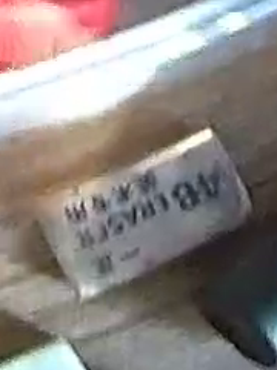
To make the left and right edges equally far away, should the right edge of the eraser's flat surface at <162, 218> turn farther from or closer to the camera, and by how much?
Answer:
Turn it 11 deg closer to the camera.
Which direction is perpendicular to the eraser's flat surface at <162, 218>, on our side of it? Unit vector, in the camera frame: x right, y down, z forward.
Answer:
[0.17, -0.02, -0.98]
